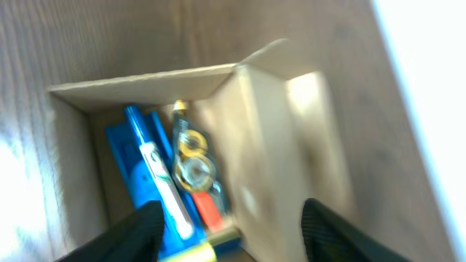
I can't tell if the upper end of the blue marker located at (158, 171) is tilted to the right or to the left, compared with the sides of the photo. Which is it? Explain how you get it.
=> Ends: upper (128, 106); lower (189, 237)
Result: to the left
